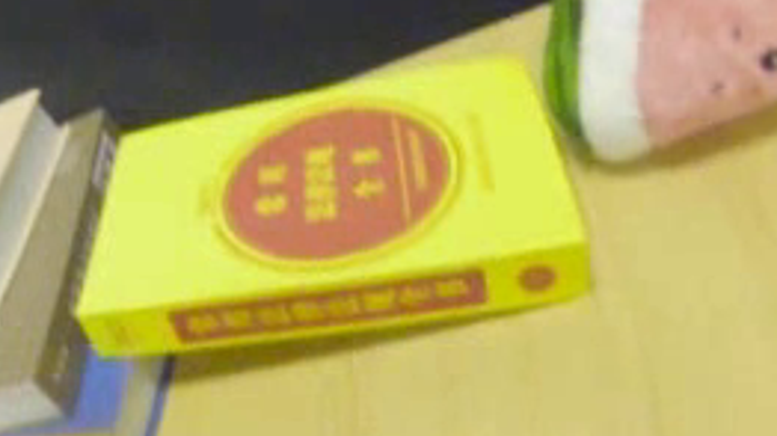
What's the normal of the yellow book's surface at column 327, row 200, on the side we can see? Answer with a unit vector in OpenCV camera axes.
x=-0.19, y=-0.71, z=-0.68
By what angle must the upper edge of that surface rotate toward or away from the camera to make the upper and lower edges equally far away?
Turn it toward the camera by 48 degrees.
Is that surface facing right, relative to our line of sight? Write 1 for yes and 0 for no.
0
